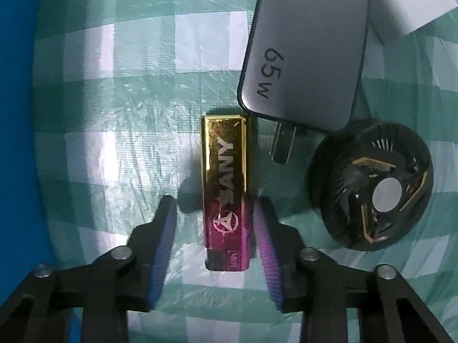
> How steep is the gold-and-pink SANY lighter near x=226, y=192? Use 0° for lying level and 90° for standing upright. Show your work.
Ends: upper x=220, y=113; lower x=232, y=272
Axis, lower to upper (right, down, forward): (-0.07, -0.97, -0.23)
Up: (-0.08, 0.24, -0.97)
Result: 0 deg
